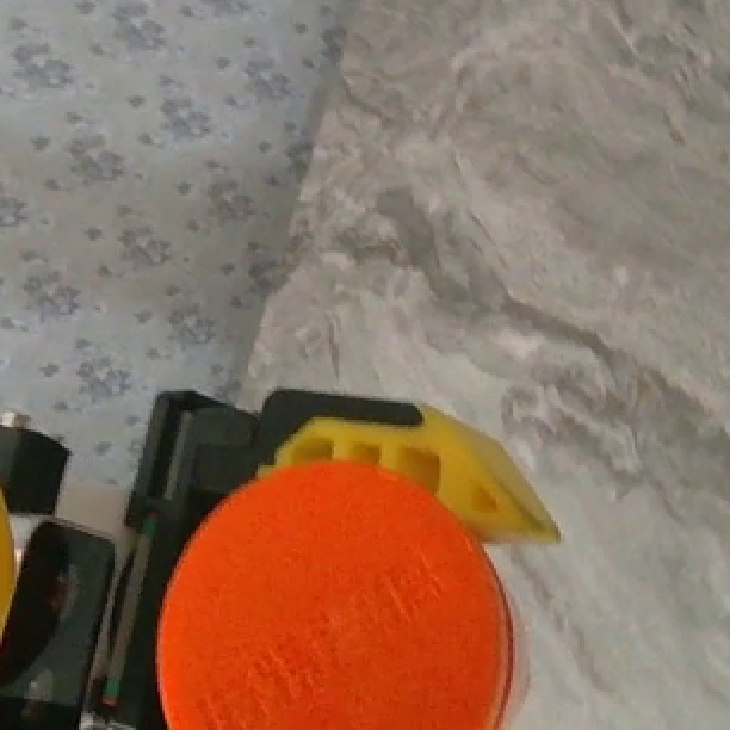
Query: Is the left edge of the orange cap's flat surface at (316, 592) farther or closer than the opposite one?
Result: Farther.
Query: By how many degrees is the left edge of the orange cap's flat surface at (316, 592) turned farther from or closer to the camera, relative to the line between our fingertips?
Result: Farther from the camera by 4 degrees.
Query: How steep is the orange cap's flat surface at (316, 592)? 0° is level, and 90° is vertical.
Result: 46 degrees.
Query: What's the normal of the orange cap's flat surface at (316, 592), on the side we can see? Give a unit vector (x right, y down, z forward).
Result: x=-0.10, y=-0.21, z=-0.97
